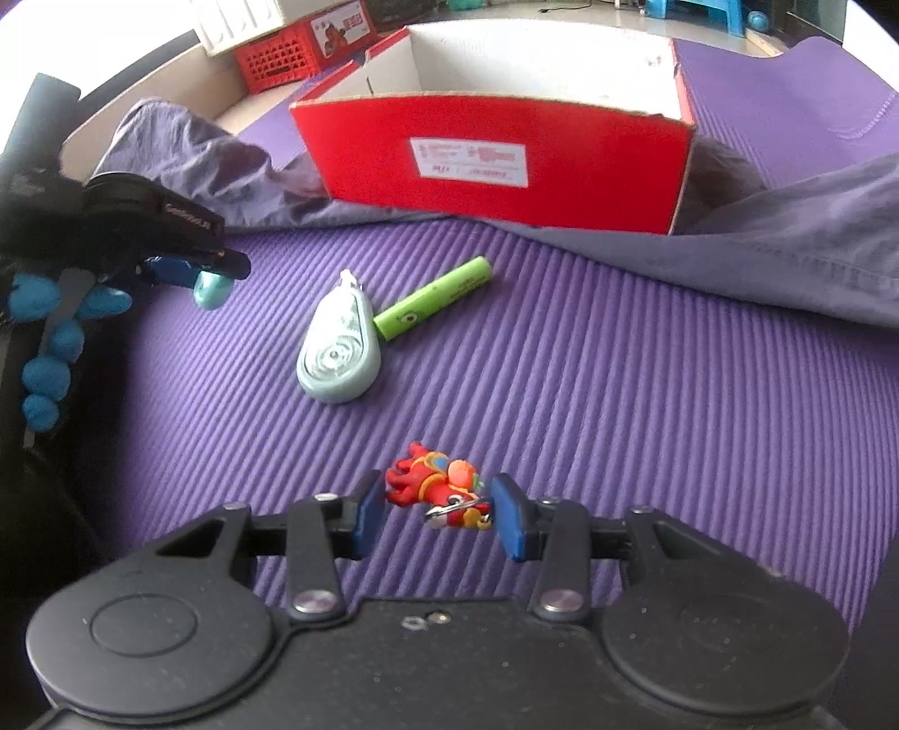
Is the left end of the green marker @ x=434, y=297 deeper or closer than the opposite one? closer
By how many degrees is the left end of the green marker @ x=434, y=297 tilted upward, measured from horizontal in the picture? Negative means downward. -31
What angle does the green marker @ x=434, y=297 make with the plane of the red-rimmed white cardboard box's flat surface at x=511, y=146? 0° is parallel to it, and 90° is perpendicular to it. 56°
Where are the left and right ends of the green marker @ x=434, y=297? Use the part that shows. x=378, y=332 and x=490, y=264
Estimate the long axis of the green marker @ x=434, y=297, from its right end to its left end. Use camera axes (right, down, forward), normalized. x=-0.82, y=0.54, z=-0.19
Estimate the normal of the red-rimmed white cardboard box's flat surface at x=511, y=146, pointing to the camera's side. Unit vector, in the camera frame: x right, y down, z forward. x=-0.36, y=0.86, z=-0.37
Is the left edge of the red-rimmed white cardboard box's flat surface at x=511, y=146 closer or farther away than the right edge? farther away
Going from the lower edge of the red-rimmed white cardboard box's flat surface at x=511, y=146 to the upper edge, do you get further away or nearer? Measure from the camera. nearer
